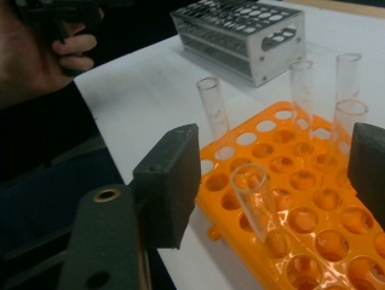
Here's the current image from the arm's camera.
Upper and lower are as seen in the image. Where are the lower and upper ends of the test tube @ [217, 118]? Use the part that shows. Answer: [228, 158] and [206, 77]
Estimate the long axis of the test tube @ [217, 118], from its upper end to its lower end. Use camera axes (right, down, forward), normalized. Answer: [0.26, 0.68, 0.68]
